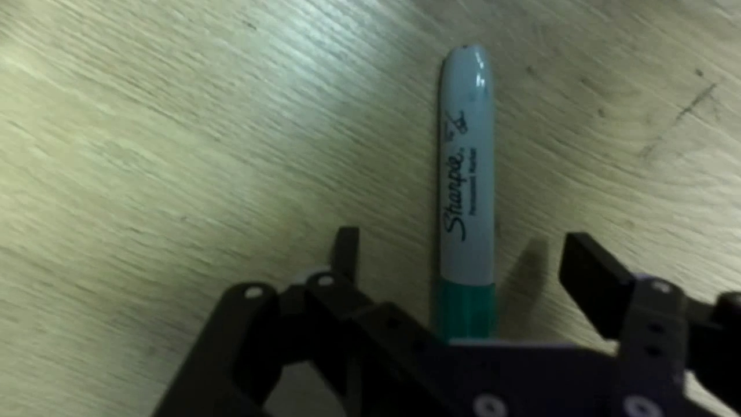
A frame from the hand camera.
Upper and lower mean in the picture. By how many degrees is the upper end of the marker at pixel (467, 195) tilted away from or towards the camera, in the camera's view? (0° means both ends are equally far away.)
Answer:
5 degrees towards
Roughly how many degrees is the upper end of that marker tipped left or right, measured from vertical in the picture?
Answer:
1 degree right
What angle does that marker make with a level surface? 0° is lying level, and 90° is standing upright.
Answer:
1 degree
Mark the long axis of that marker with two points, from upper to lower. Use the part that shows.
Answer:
(468, 45) and (465, 341)
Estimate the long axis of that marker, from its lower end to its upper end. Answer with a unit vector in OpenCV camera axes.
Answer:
[-0.01, -0.99, -0.10]
